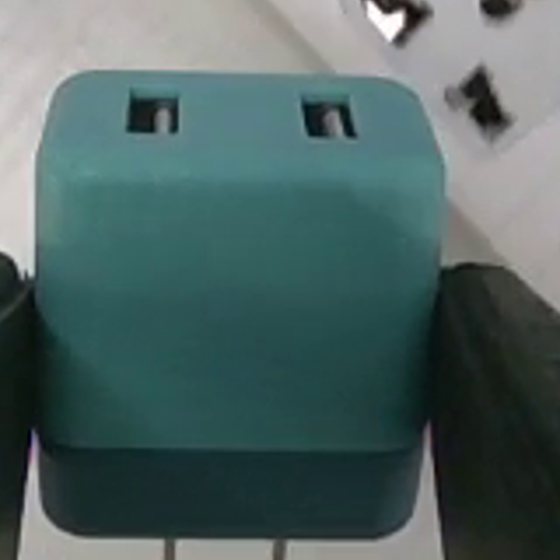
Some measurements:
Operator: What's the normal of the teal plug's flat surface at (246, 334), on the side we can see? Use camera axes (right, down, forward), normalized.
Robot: (0.06, 0.45, -0.89)
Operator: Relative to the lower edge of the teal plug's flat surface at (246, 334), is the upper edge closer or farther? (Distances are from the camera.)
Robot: closer
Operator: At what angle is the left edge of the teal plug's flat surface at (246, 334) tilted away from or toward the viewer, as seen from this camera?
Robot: 2 degrees toward the viewer
